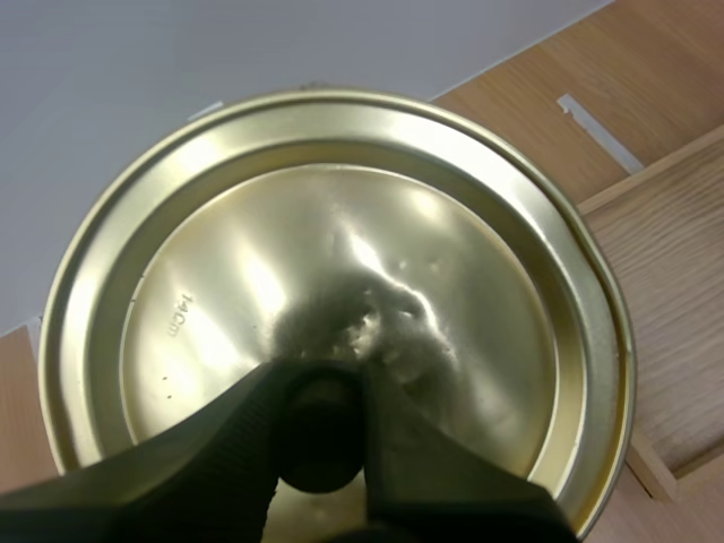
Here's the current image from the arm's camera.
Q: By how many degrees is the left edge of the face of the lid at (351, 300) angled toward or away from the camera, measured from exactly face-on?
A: 3° away
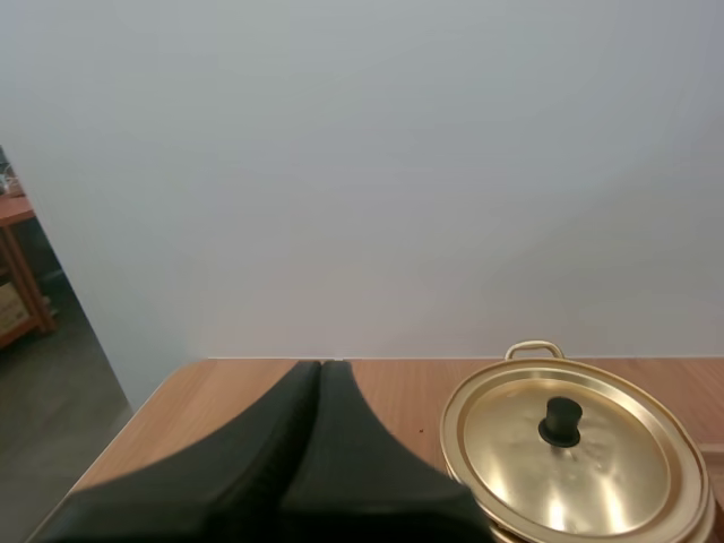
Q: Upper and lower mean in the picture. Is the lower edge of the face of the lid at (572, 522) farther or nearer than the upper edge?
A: nearer
